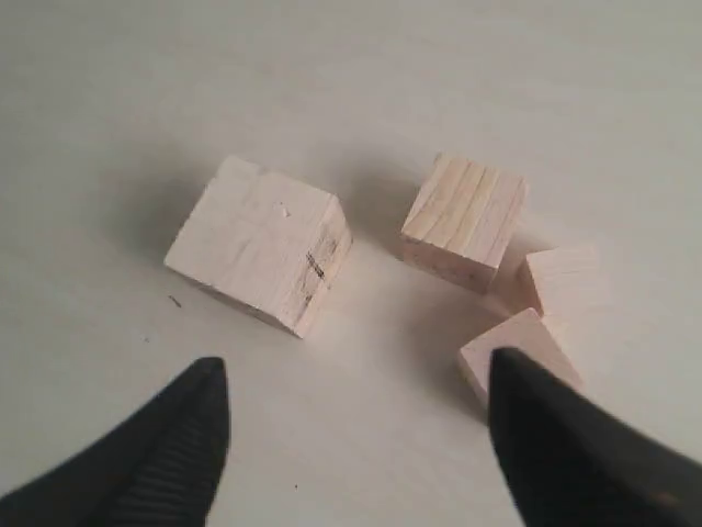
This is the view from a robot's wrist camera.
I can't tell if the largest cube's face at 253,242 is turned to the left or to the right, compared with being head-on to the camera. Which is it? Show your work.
Normal (right, down, forward): x=-0.10, y=-0.38, z=-0.92
Result: left
